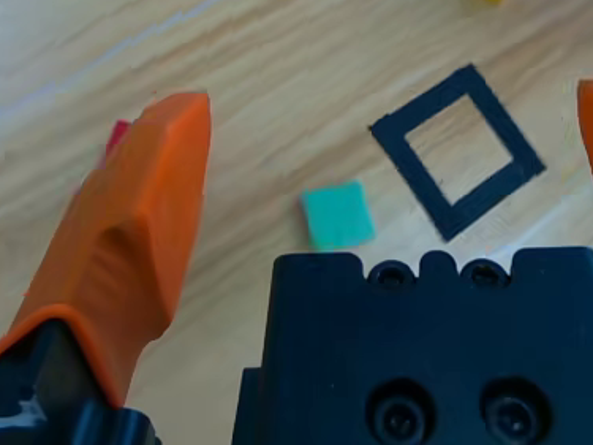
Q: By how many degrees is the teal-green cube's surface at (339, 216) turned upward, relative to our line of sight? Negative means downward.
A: 8
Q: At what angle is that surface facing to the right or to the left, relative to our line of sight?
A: 3 degrees to the right
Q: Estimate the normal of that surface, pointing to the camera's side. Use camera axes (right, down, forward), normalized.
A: [-0.01, -0.12, -0.99]
